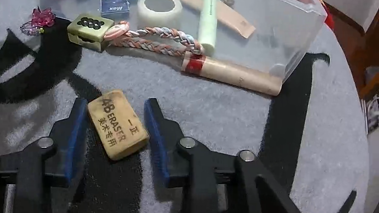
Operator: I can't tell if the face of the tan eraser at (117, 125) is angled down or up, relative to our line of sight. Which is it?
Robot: up
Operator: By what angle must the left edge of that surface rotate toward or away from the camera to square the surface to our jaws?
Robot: turn it toward the camera by 10 deg
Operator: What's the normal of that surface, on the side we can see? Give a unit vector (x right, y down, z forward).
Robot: x=0.15, y=-0.44, z=-0.89
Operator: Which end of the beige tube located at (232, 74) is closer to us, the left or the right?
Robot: left
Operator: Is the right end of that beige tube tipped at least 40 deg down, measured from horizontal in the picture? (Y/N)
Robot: N
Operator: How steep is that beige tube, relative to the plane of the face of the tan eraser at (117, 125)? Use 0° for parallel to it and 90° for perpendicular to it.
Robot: 4 deg
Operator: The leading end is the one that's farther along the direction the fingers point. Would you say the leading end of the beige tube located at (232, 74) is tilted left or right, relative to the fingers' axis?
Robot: left
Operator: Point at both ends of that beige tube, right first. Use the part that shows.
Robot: (281, 88) and (182, 61)
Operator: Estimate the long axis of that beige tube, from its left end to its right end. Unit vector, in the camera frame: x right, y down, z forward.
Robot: x=0.96, y=0.27, z=0.11
